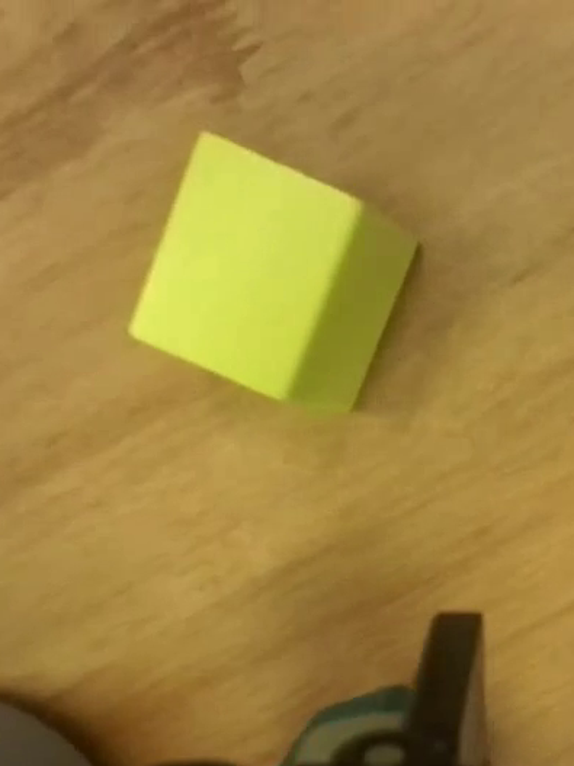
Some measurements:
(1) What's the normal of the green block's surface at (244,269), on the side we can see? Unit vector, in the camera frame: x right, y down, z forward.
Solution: [-0.29, -0.01, -0.96]
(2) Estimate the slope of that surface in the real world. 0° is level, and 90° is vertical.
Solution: 2°
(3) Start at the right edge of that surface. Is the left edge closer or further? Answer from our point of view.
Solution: further
